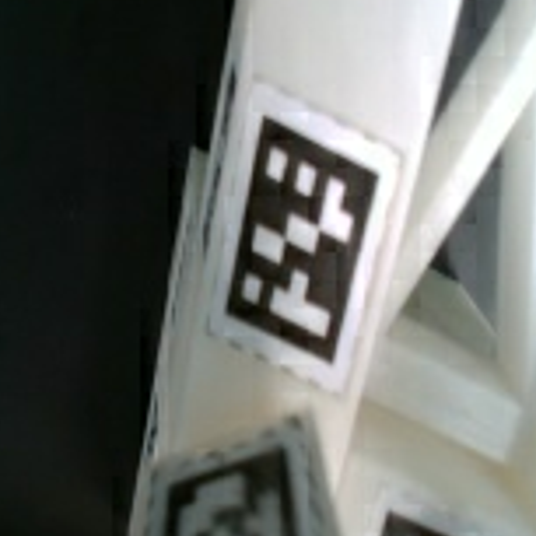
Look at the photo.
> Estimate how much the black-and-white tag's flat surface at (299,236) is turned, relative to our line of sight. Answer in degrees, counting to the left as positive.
-10
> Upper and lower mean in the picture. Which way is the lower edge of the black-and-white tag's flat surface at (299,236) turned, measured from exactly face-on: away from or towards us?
away from us
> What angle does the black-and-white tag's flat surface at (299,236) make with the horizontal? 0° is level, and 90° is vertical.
2 degrees
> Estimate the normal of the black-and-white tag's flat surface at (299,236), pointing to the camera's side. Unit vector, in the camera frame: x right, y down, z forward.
(0.11, 0.33, -0.94)
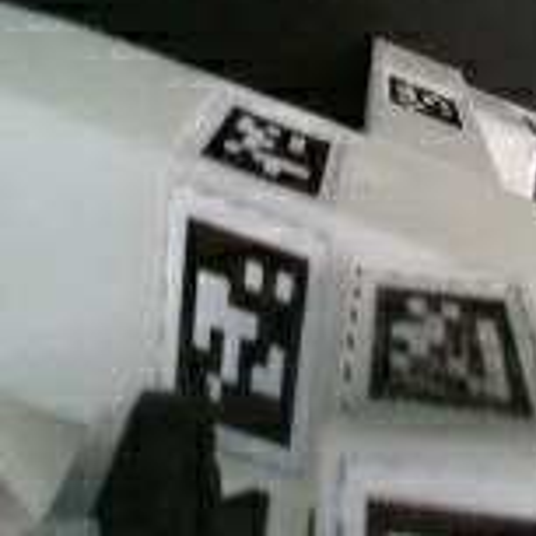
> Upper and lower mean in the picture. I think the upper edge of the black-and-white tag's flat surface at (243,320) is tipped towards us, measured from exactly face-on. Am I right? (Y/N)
Y
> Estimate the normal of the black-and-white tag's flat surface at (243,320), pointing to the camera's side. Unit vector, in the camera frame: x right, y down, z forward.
(-0.21, 0.38, -0.90)
